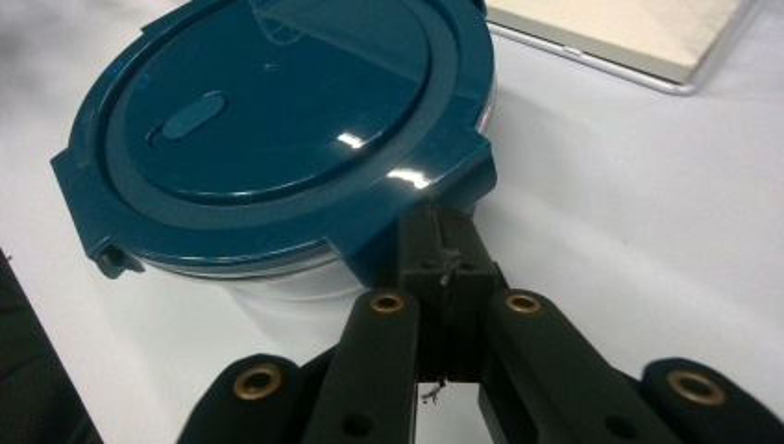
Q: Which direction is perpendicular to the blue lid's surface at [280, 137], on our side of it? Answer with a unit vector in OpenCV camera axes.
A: x=-0.17, y=-0.50, z=-0.85
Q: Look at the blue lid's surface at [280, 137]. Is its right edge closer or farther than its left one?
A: Closer
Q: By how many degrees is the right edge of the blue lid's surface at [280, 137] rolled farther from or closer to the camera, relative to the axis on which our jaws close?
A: 10° closer
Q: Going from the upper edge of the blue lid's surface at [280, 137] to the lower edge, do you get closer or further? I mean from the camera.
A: Closer
